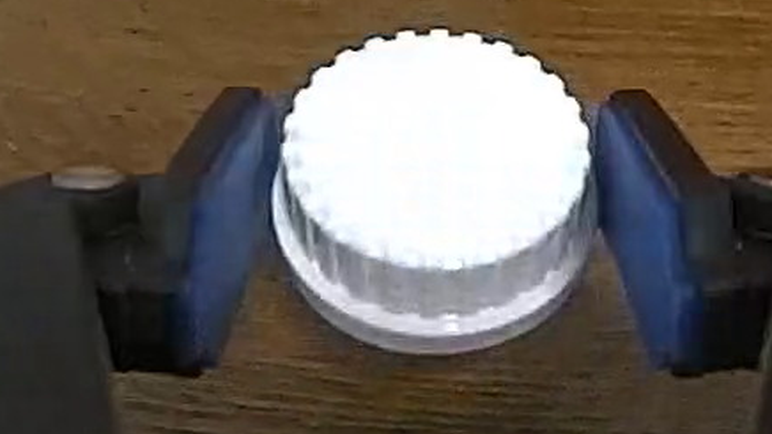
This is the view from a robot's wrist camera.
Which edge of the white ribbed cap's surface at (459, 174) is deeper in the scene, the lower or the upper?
the upper edge
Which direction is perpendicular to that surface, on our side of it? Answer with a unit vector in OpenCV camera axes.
x=-0.02, y=-0.59, z=-0.81
